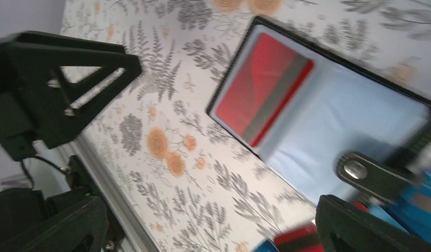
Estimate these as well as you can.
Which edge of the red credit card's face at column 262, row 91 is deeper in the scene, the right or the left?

left

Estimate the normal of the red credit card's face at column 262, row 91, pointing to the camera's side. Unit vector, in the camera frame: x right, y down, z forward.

(-0.58, 0.09, -0.81)

